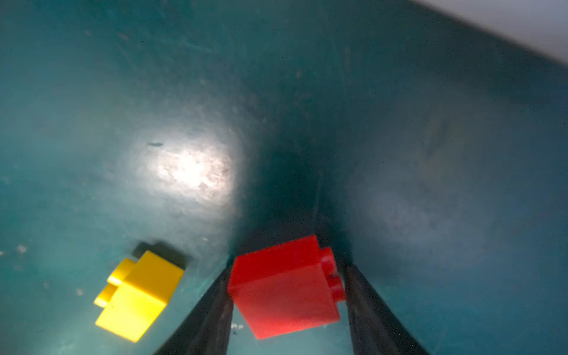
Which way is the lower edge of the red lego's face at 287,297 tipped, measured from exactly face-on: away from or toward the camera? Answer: Away.
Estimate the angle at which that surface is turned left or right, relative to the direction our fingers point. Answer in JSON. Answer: {"direction": "none", "degrees": 0}
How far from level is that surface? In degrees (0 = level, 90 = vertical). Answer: 0 deg.
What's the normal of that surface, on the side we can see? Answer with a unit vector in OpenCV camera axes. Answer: x=0.00, y=0.41, z=-0.91
